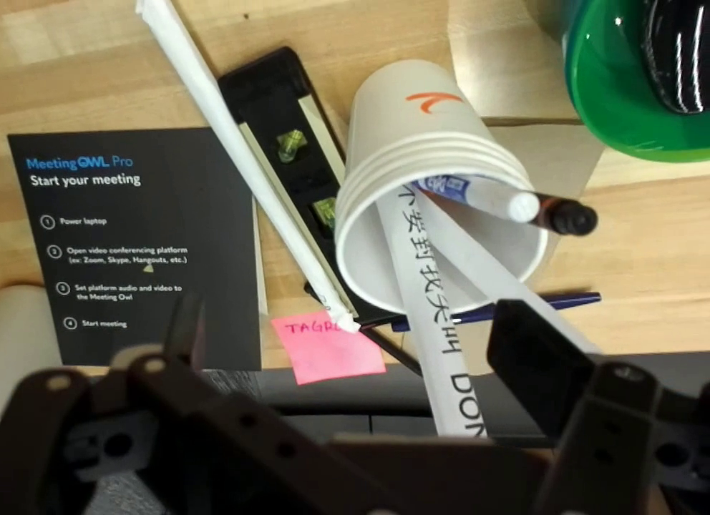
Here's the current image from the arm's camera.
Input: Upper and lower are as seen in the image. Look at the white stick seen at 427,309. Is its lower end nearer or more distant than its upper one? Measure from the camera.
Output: Nearer.
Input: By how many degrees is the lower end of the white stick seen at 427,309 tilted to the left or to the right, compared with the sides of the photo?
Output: To the right by 15 deg.
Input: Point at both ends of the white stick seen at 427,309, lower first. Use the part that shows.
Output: 462,439 and 395,189
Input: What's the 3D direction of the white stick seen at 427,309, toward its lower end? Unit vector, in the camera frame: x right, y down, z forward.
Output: [0.20, 0.92, -0.33]
